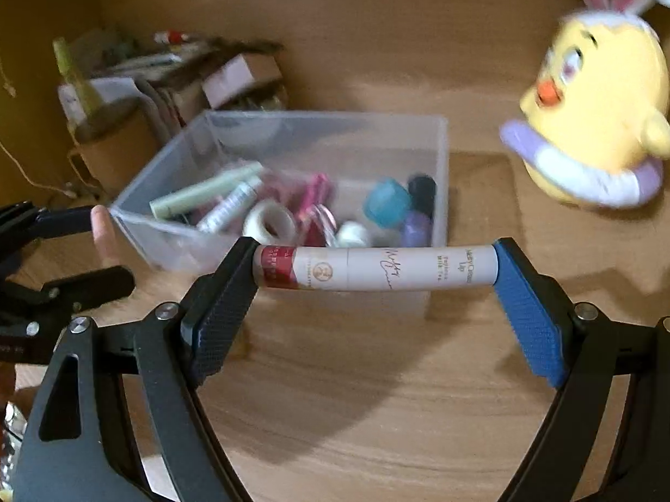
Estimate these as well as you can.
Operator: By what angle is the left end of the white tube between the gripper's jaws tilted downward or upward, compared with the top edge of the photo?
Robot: down by 1 deg
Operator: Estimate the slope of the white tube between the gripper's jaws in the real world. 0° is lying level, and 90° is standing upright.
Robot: 7 deg
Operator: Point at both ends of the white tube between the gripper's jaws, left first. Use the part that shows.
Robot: (252,266) and (498,264)
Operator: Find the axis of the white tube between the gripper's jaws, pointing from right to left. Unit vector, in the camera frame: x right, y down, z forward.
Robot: x=-1.00, y=-0.01, z=0.07
